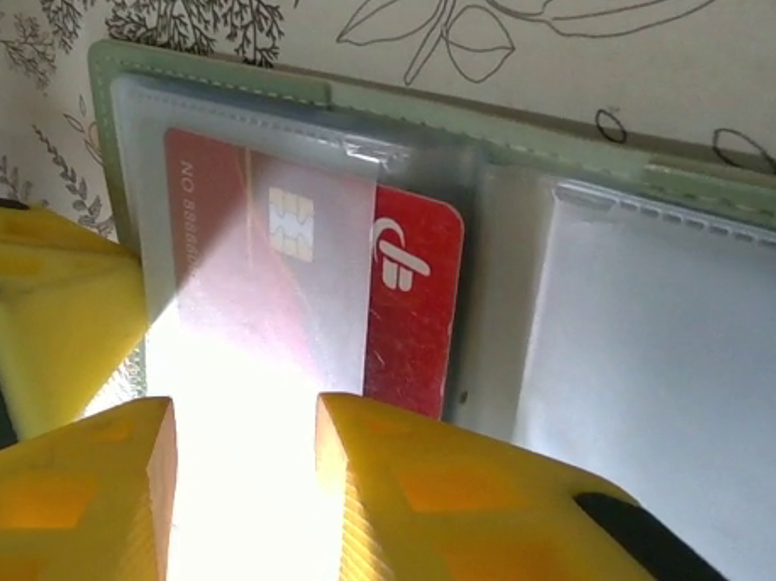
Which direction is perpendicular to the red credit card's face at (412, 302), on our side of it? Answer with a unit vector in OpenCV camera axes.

[-0.46, 0.43, -0.77]

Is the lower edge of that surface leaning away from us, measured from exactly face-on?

Yes

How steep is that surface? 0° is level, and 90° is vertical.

3 degrees

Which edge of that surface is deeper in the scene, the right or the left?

Left

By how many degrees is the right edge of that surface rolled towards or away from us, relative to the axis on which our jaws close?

Towards by 39 degrees

